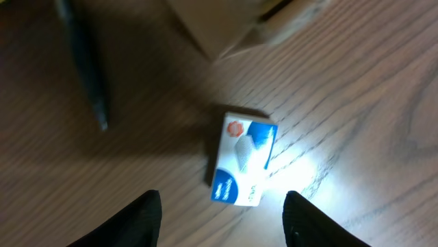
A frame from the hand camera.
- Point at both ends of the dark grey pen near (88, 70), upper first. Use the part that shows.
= (66, 0) and (107, 129)
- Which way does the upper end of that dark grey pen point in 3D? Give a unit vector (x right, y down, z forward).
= [-0.19, -0.96, -0.22]
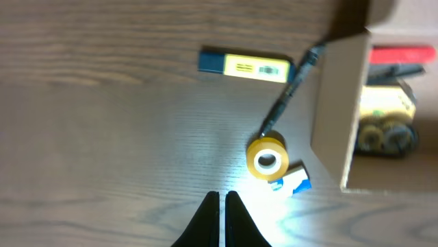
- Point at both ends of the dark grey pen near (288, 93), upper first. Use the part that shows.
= (320, 43) and (259, 137)
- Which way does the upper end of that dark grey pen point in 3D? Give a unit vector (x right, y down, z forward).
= [0.48, -0.83, -0.29]
